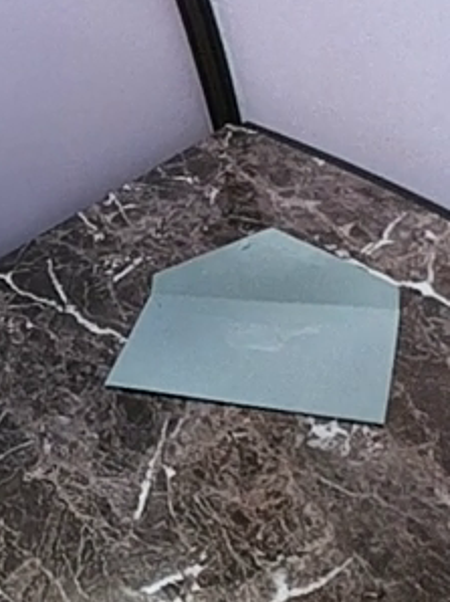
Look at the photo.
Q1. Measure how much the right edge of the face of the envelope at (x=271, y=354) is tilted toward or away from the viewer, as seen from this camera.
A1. 6° toward

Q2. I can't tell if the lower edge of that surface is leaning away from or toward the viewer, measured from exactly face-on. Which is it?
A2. Toward

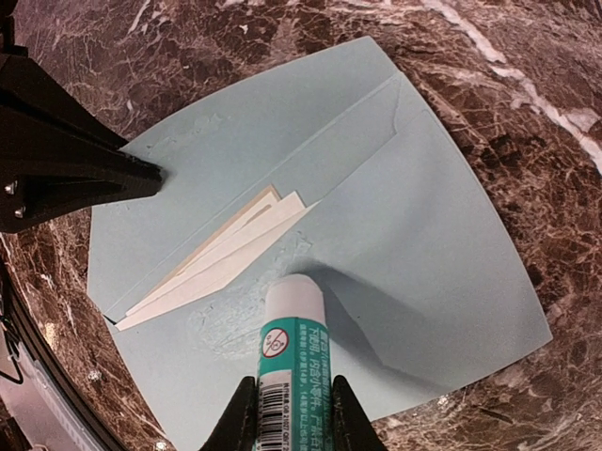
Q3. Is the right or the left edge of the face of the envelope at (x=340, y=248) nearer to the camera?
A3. Right

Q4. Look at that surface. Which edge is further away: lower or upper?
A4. Lower

